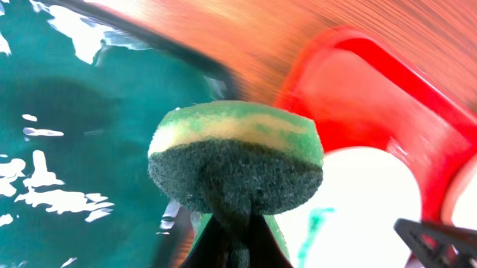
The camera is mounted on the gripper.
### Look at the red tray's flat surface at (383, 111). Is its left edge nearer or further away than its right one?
Nearer

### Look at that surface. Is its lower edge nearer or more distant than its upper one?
More distant

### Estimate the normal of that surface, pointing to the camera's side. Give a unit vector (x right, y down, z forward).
[0.22, 0.27, -0.94]

